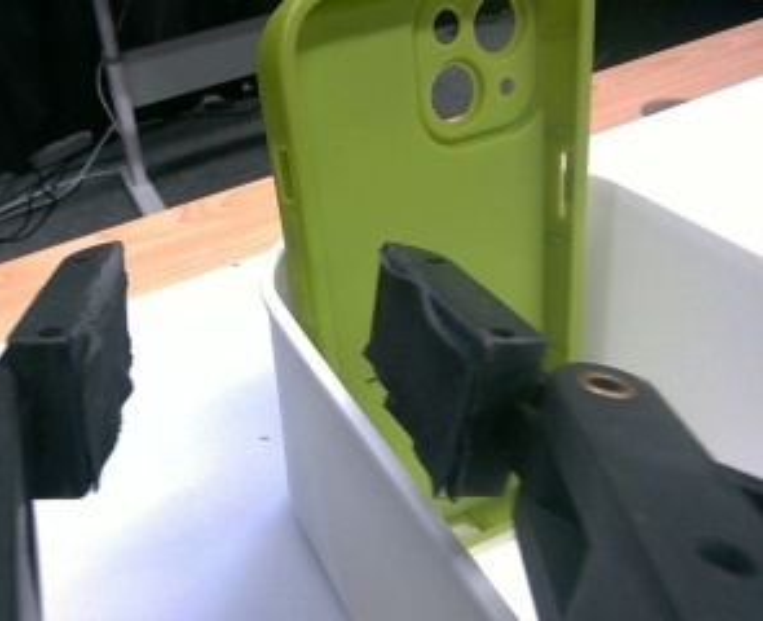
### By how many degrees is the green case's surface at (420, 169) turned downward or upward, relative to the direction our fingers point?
0 deg

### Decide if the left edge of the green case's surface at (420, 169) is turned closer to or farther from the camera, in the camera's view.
closer to the camera

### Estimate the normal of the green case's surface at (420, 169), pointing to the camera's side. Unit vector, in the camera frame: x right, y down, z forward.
[0.53, 0.29, -0.79]

